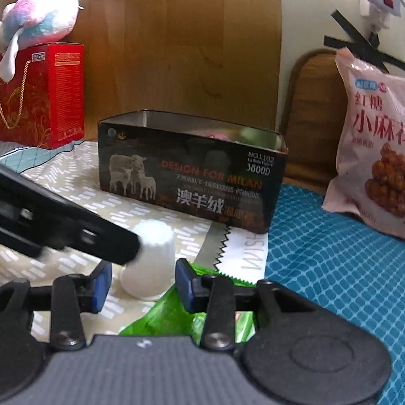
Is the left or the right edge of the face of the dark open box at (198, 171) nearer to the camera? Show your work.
Normal (right, down, forward): x=-0.26, y=0.40, z=-0.88
Result: The right edge
